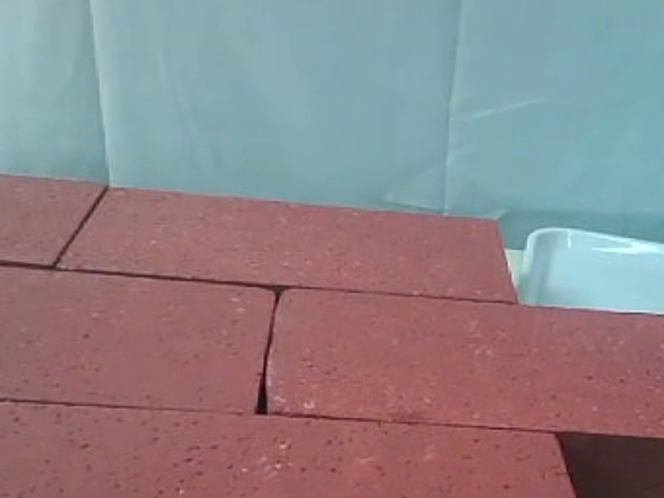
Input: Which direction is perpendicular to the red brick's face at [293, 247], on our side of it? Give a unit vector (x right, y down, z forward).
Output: x=0.06, y=-0.91, z=-0.40
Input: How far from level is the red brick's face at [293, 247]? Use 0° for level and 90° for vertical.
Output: 1°
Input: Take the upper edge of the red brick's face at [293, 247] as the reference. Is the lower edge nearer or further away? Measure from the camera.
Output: nearer
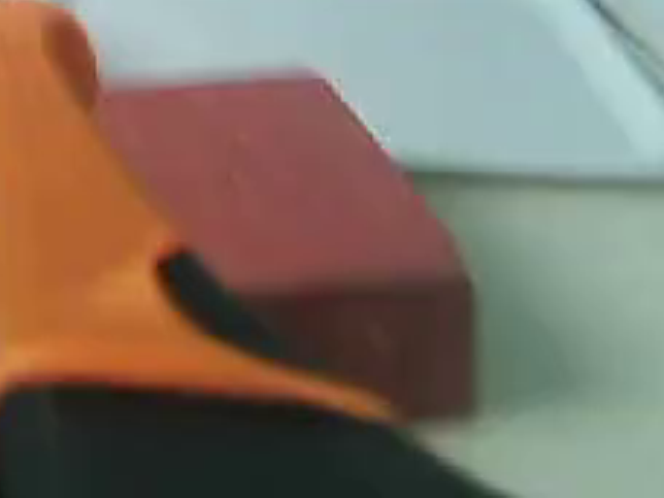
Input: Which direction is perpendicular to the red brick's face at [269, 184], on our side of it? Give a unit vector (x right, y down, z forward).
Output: x=0.09, y=-0.81, z=-0.57
